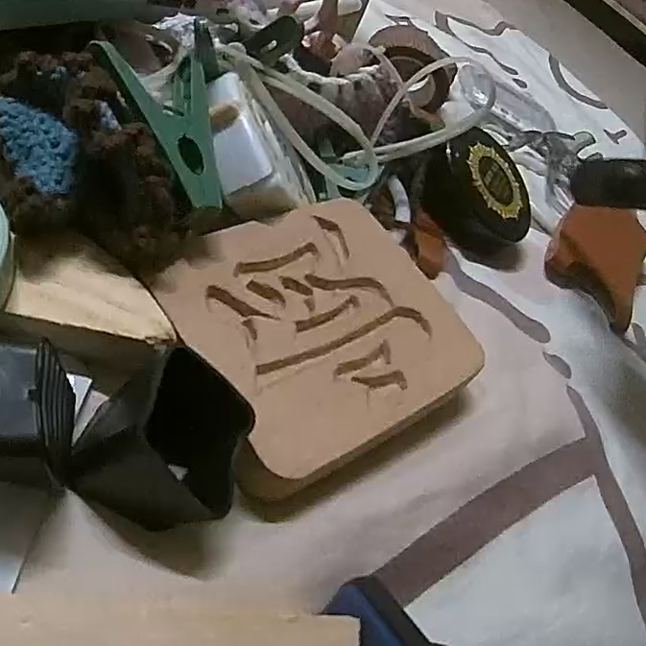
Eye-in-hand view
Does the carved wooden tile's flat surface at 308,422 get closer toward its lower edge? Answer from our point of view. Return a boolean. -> True
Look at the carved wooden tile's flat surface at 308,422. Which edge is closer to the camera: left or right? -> Left
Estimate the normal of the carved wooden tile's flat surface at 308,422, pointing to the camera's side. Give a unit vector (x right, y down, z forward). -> x=0.37, y=-0.59, z=-0.72
